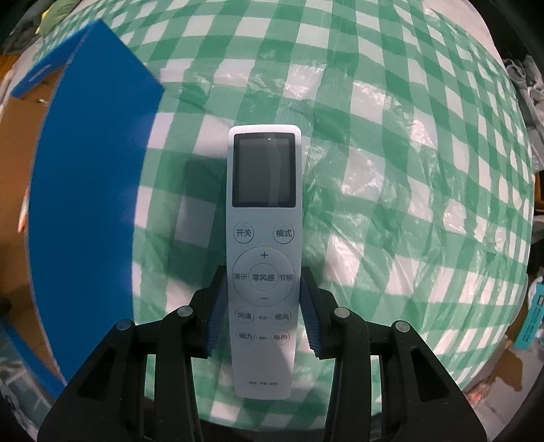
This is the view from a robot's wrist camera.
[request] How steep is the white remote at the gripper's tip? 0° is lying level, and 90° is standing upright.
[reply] 1 degree
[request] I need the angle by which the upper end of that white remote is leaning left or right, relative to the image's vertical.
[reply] 0 degrees
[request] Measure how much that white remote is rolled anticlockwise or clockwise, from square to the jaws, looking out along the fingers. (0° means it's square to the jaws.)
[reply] 0 degrees
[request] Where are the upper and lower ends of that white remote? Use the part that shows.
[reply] (263, 124) and (261, 399)
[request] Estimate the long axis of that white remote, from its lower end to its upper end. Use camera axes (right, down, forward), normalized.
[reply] [0.01, -1.00, -0.06]
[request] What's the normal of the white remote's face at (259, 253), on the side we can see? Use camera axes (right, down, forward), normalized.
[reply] [-0.04, 0.05, -1.00]
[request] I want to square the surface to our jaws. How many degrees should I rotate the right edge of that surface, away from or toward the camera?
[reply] Turn it away from the camera by 5 degrees
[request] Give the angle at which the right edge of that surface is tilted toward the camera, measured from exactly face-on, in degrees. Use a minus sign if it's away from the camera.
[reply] 6
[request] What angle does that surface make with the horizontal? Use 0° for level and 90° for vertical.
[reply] 1 degree
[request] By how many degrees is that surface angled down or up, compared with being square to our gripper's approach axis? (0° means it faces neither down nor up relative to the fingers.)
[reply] Up by 12 degrees
